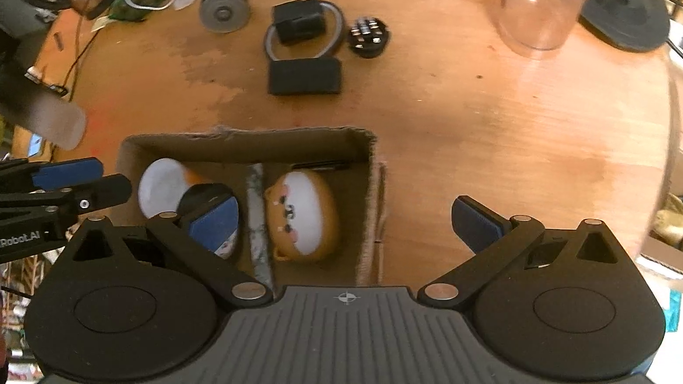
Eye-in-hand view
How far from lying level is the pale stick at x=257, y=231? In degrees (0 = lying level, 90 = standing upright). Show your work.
Ends: upper x=251, y=163; lower x=266, y=298
Axis, lower to upper (right, down, forward): (-0.16, -0.97, 0.19)
Up: (-0.26, -0.18, -0.95)
Result: 2 degrees
